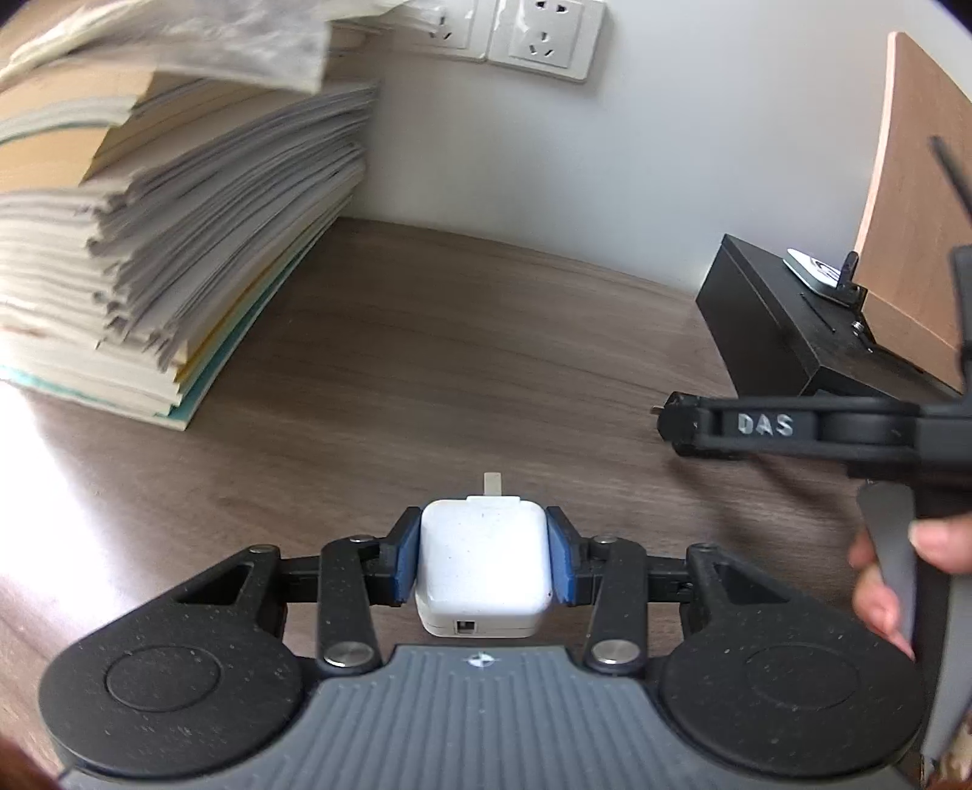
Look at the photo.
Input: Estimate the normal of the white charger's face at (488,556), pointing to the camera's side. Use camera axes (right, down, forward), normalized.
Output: (0.01, -0.67, -0.74)
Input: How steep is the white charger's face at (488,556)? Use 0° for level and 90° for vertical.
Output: 10 deg.
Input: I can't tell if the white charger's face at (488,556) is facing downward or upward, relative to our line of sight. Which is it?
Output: Up.
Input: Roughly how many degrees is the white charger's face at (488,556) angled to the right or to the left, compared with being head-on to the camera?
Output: Right by 1 deg.
